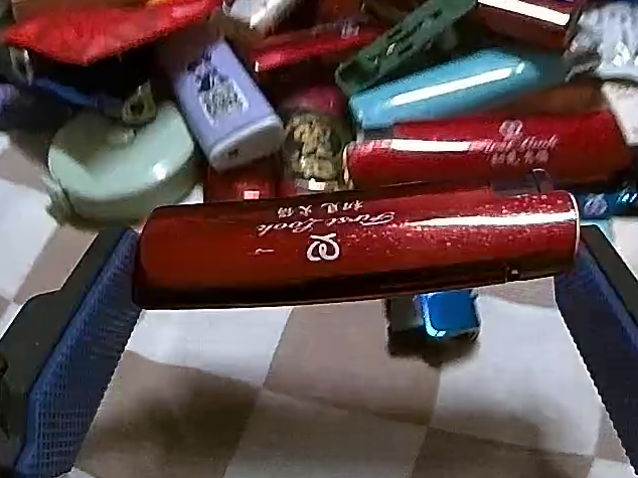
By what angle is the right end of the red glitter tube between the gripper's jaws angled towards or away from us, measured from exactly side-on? 7 degrees towards.
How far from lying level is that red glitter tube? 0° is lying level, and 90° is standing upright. 5 degrees.
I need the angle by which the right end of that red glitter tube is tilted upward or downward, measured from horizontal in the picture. 5 degrees up.
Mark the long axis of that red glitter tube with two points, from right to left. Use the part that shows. <578, 221> and <131, 261>
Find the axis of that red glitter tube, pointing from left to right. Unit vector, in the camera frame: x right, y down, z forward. x=0.98, y=-0.08, z=-0.16
